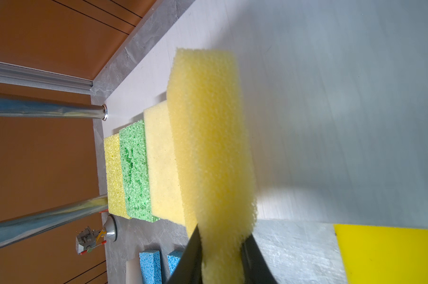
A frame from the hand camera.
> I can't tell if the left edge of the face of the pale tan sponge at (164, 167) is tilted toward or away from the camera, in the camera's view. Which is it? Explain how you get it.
Normal (right, down, forward): [-0.65, 0.06, -0.76]
Result: Away
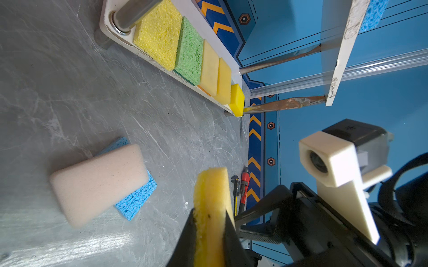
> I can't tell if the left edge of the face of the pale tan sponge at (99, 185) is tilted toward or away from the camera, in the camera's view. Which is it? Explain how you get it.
Normal (right, down, forward): [0.84, -0.08, -0.53]
Result: Toward
